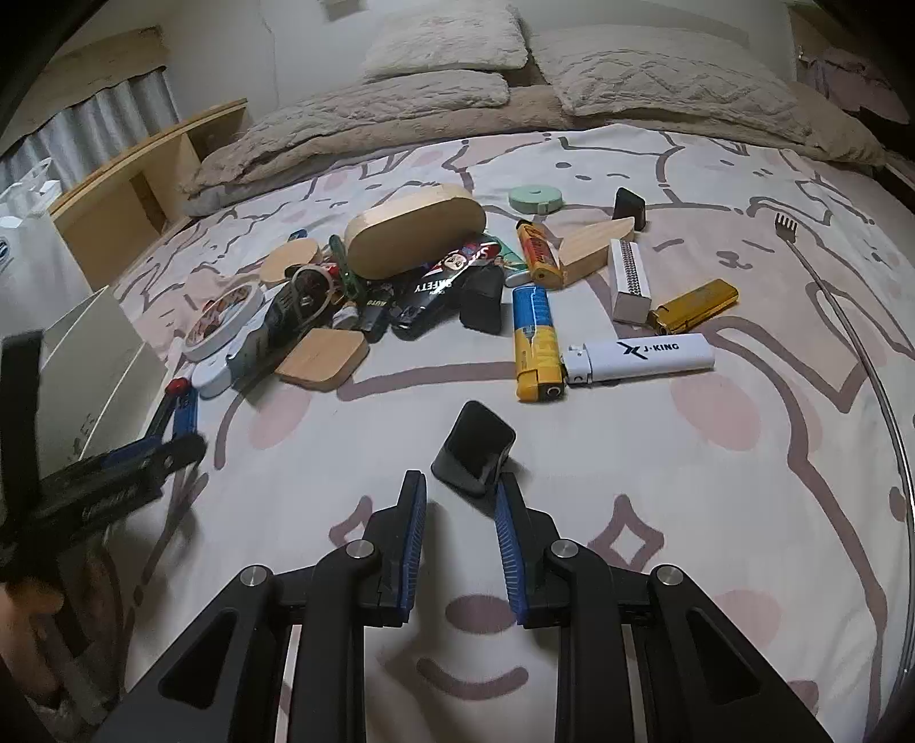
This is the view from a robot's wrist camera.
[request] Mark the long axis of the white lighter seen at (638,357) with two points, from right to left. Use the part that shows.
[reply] (713,348) and (562,367)
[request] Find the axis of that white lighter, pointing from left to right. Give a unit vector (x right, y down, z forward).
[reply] x=0.98, y=-0.15, z=-0.14
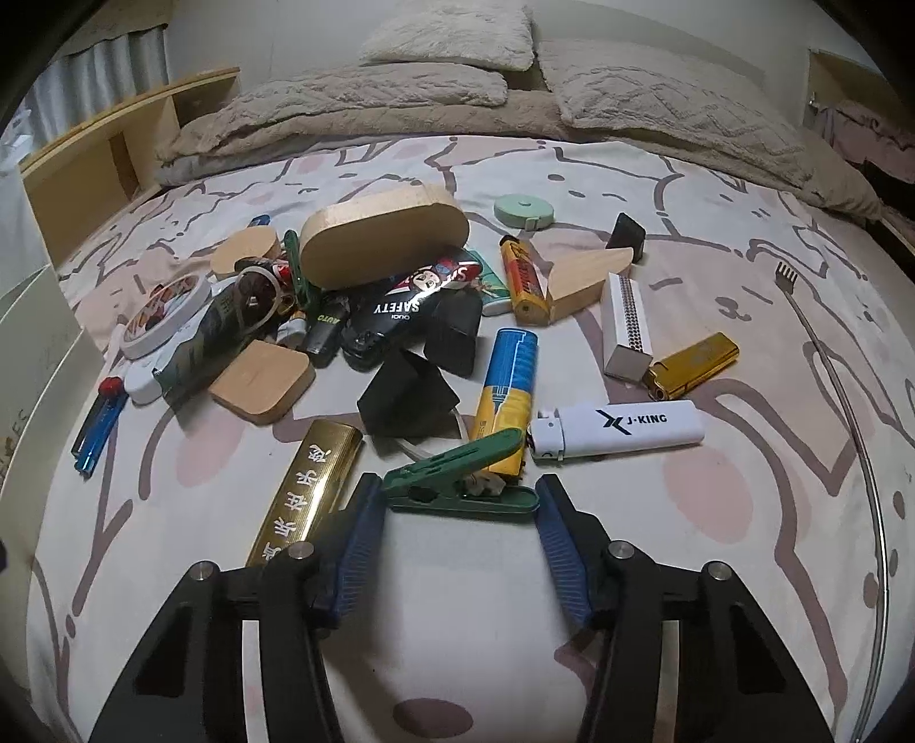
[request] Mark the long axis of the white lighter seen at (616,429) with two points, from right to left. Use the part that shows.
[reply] (703,420) and (528,435)
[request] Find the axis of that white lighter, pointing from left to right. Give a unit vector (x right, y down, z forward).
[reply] x=1.00, y=-0.05, z=-0.01
